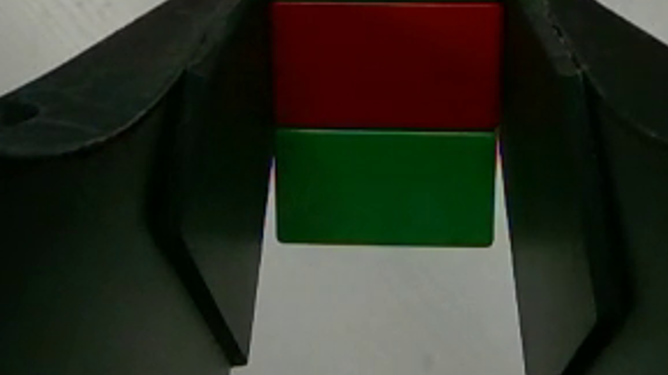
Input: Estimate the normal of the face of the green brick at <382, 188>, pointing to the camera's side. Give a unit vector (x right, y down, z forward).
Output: [-0.08, 0.54, -0.84]
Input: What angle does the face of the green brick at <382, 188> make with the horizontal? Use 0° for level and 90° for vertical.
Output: 22°
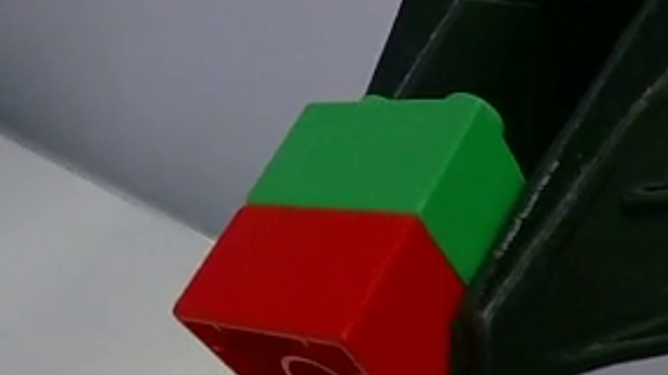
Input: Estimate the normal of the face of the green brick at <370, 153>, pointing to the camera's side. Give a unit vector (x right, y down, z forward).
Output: [-0.49, -0.67, -0.56]
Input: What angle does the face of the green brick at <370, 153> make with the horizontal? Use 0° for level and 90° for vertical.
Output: 50°
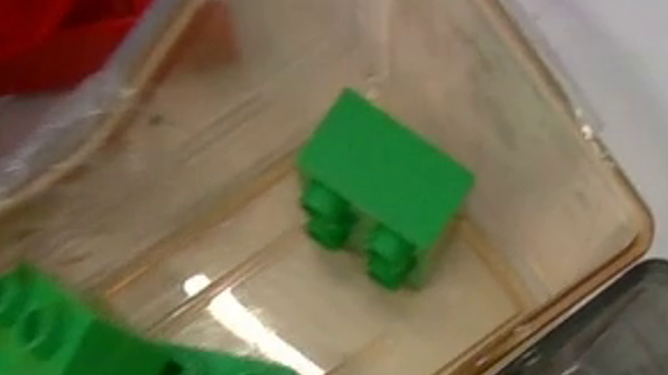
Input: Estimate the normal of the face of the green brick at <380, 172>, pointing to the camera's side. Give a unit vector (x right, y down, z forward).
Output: [-0.03, -0.36, -0.93]
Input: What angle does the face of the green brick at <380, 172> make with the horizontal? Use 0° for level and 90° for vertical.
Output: 0°
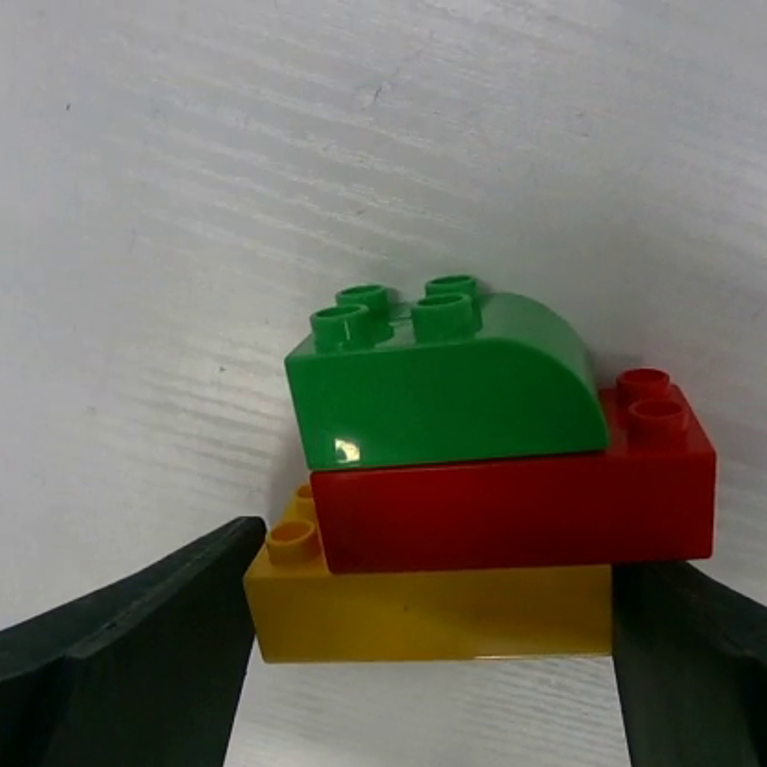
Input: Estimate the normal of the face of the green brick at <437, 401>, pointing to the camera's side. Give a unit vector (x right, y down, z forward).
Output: [-0.14, 0.26, -0.95]
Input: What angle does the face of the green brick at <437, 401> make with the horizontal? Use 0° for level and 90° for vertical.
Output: 4°
